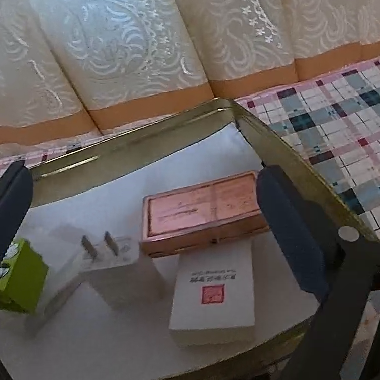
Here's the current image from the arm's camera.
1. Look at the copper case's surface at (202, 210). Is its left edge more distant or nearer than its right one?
more distant
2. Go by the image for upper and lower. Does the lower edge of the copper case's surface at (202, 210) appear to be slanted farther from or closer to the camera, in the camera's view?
closer to the camera
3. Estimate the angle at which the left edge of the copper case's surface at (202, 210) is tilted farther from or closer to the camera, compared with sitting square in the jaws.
farther from the camera by 18°
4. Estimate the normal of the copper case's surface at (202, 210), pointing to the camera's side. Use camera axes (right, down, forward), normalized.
[-0.23, -0.72, -0.65]
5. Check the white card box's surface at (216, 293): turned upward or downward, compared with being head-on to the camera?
upward
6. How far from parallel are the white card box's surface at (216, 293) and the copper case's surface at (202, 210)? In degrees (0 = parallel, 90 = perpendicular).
3°
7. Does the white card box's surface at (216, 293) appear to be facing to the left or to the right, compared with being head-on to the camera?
to the left
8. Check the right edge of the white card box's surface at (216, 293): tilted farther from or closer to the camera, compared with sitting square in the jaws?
closer to the camera
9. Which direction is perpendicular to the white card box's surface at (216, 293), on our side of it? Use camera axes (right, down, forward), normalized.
[-0.25, -0.69, -0.68]
